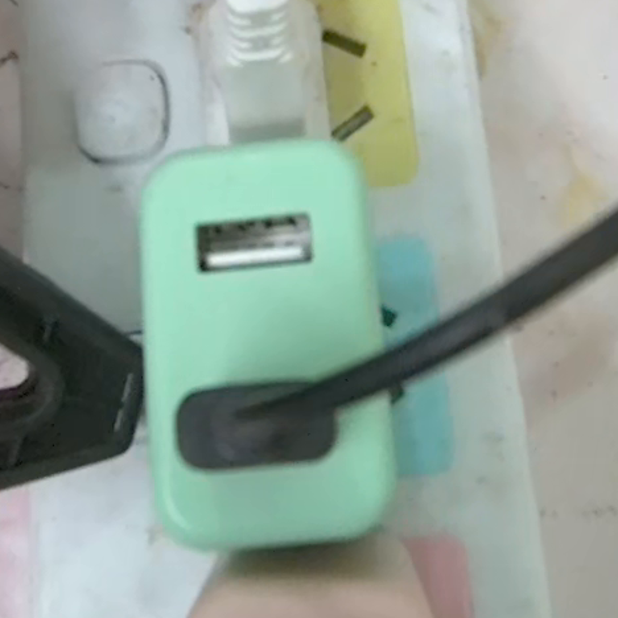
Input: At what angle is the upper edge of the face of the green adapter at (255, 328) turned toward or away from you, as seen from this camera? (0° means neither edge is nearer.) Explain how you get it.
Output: Normal (right, down, forward): [-0.05, -0.12, -0.99]
Result: away by 6°
